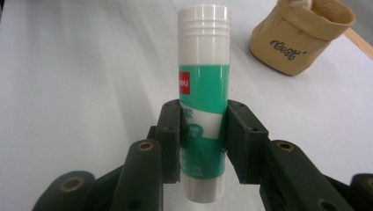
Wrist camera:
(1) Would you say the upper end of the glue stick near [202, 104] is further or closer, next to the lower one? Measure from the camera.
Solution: closer
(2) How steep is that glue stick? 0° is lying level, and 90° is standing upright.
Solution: 42 degrees
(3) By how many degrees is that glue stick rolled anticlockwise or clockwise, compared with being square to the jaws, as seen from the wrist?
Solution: 0 degrees
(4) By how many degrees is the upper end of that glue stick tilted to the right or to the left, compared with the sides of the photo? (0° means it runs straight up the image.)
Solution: 1 degree to the right
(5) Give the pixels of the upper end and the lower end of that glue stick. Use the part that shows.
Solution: [205, 4] and [200, 202]
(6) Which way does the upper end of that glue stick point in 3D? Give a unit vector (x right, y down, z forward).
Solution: x=0.01, y=-0.98, z=-0.18
